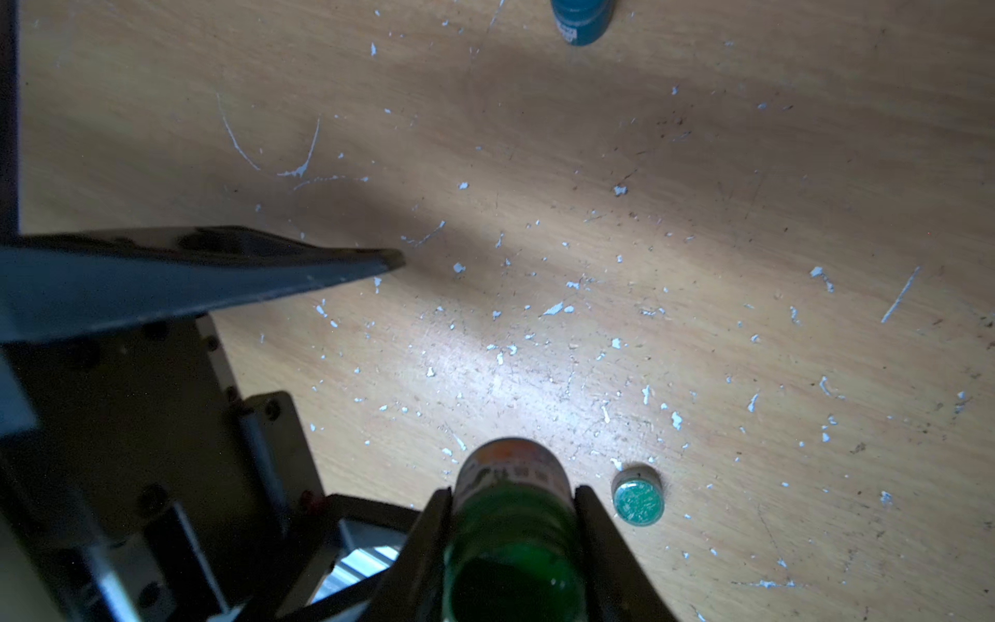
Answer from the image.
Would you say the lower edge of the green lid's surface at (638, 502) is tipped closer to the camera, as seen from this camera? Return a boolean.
False
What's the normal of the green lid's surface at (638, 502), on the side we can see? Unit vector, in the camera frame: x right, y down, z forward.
x=-0.24, y=0.15, z=-0.96
